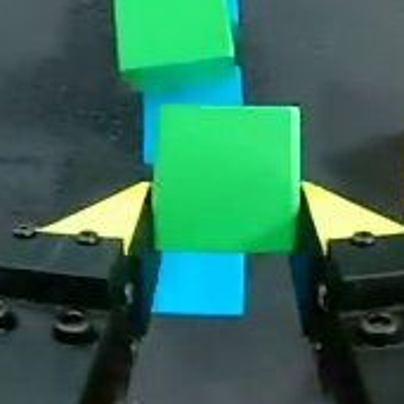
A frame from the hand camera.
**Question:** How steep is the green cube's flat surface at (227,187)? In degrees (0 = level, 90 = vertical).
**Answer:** 2 degrees

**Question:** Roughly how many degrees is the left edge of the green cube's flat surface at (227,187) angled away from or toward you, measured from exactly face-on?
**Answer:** away from me by 2 degrees

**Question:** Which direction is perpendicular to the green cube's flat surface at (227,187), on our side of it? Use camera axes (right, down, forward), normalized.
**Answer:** x=-0.08, y=0.01, z=-1.00

